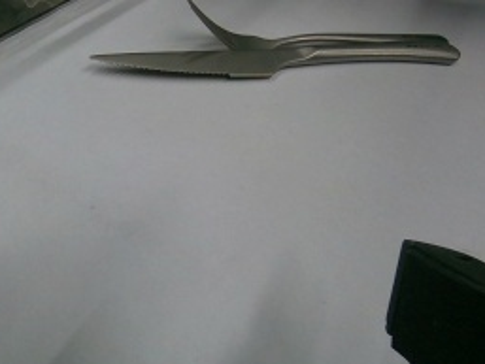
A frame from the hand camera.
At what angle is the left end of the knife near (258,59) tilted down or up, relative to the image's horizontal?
3 degrees down
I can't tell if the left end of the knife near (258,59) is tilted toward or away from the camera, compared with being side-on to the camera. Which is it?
Toward the camera
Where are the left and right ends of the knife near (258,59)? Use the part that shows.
(92,68) and (460,49)
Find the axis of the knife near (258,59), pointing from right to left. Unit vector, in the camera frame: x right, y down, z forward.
(-0.87, 0.12, -0.48)
